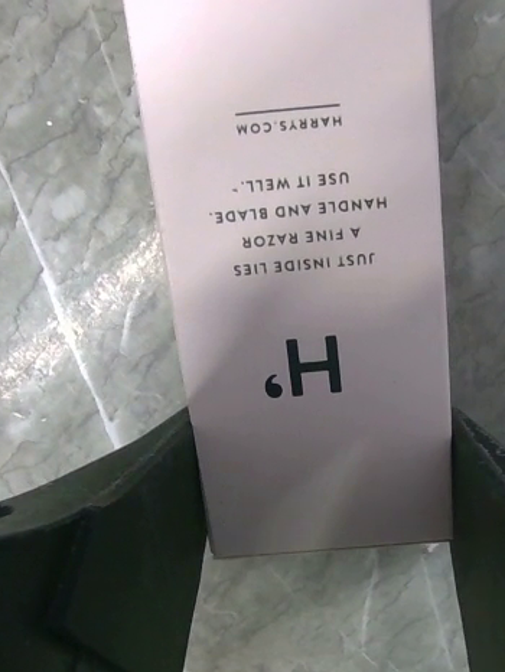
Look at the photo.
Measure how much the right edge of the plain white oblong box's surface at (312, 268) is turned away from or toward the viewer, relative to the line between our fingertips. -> away by 1°
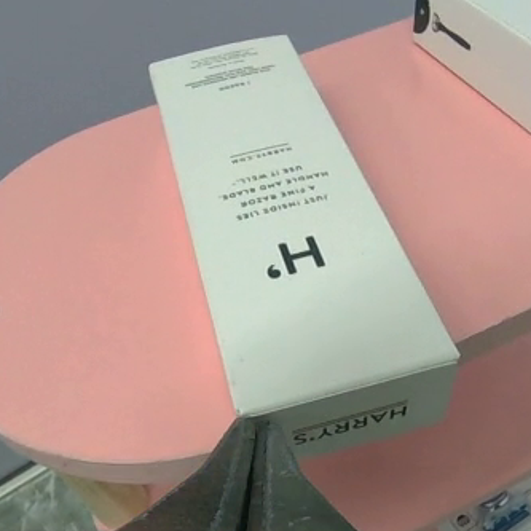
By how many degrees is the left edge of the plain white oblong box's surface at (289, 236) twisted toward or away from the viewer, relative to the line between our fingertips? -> away by 4°
